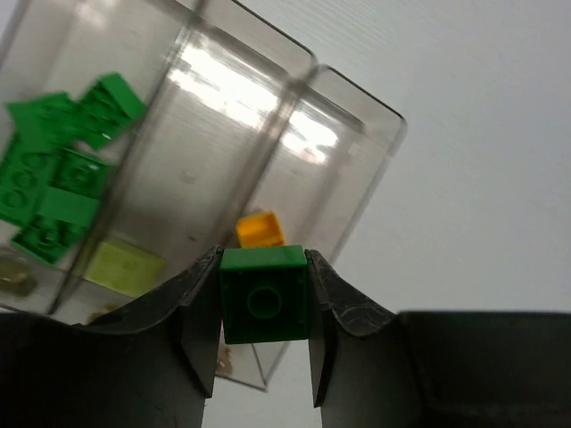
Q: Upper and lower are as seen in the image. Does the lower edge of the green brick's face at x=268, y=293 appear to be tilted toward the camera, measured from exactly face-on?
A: No
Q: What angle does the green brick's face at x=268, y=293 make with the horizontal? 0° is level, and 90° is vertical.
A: 13 degrees
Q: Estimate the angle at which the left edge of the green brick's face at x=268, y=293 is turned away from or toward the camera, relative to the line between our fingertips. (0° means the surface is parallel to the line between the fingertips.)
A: 1 degree toward
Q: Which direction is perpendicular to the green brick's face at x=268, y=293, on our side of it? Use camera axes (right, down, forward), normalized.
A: [0.03, 0.25, -0.97]
